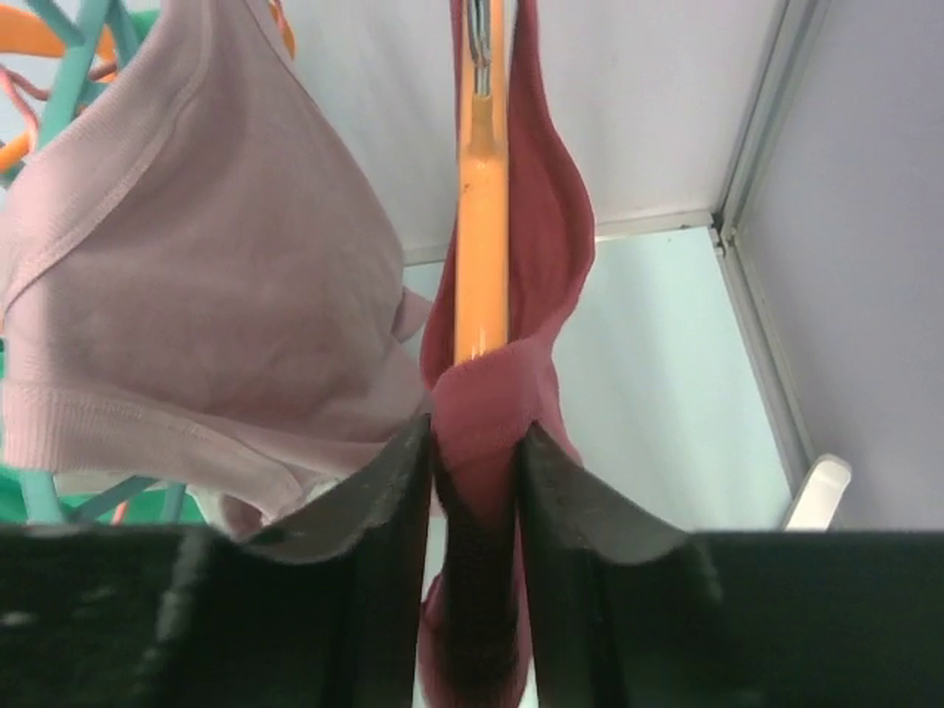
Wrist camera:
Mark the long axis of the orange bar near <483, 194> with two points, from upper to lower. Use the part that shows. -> <485, 0> and <481, 362>
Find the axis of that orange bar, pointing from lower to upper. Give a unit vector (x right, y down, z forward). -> [0.01, -0.98, 0.18]
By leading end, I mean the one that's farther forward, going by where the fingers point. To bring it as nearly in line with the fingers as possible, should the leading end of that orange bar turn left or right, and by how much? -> turn it 1 degree left
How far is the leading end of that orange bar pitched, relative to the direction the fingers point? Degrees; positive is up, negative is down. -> 29
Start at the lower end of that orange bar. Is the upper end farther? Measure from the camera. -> yes
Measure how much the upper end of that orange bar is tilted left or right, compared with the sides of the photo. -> 1 degree right
